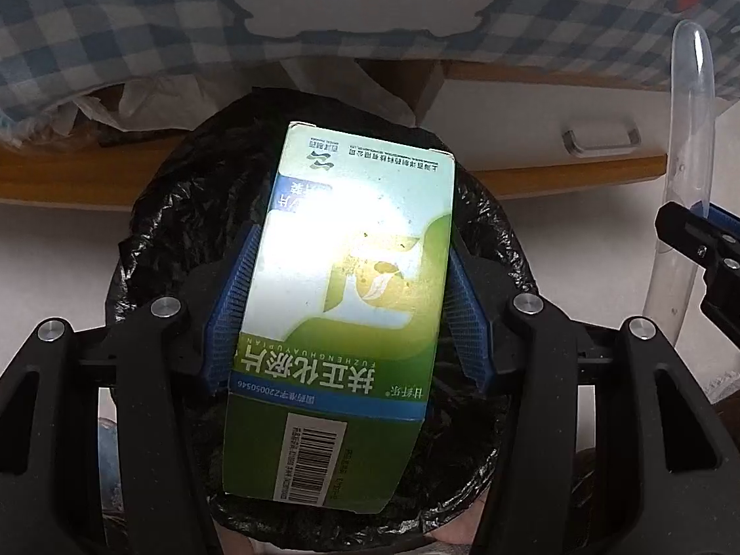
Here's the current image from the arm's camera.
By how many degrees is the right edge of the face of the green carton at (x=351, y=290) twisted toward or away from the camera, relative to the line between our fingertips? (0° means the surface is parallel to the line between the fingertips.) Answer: Away by 4 deg.
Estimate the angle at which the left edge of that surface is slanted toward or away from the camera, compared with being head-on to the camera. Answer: Toward by 6 deg.
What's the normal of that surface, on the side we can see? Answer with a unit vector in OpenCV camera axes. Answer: [0.15, -0.09, -0.99]
